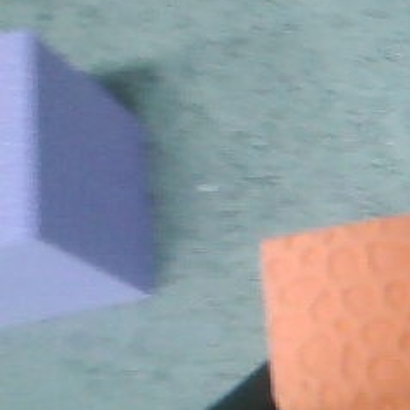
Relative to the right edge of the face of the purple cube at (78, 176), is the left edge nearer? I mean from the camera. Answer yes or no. Yes.
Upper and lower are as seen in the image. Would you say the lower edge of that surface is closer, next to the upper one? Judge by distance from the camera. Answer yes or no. Yes.
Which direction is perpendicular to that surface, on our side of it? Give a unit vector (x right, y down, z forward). x=0.91, y=-0.20, z=-0.35
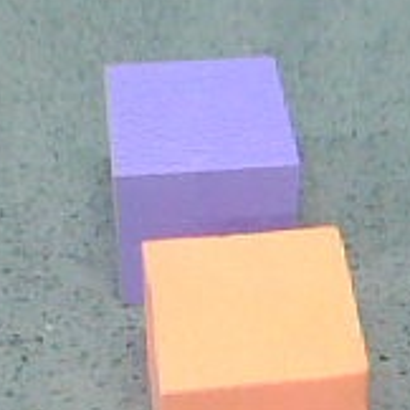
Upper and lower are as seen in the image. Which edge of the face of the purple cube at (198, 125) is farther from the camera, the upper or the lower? The upper edge.
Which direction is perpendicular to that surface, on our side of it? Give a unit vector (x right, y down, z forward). x=0.00, y=-0.74, z=-0.67
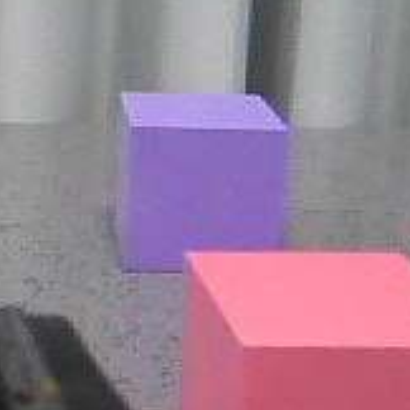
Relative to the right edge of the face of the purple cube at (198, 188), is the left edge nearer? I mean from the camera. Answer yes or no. Yes.
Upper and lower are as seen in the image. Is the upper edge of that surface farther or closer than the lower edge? Closer.
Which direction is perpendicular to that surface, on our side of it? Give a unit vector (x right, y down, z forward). x=0.14, y=0.32, z=-0.94
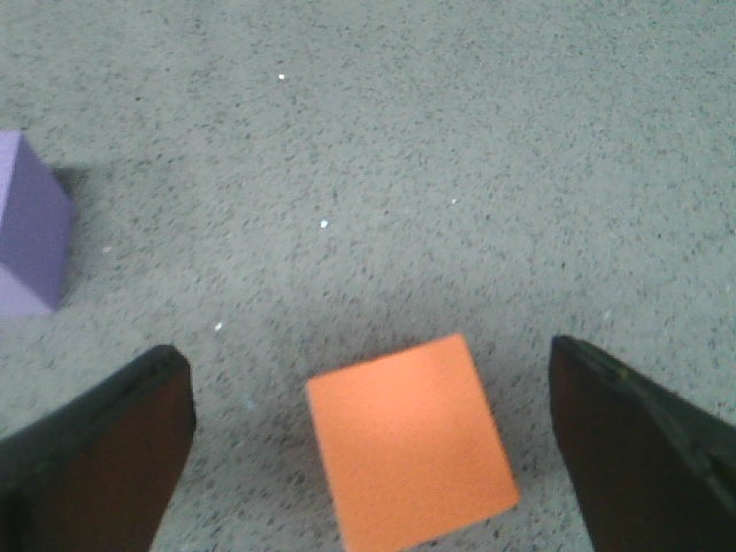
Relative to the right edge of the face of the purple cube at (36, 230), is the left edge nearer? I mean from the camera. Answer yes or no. Yes.
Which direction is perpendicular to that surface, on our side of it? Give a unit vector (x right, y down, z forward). x=0.99, y=-0.04, z=0.10
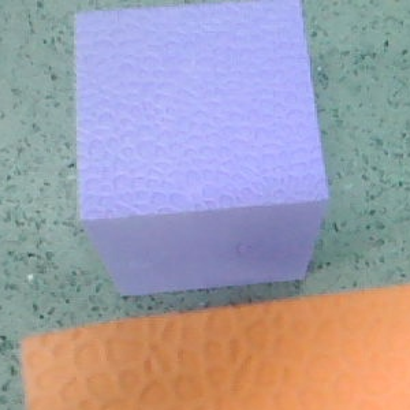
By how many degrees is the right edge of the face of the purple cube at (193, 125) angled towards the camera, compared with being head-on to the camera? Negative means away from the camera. 5
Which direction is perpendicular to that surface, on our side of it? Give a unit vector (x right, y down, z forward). x=-0.06, y=-0.44, z=-0.90
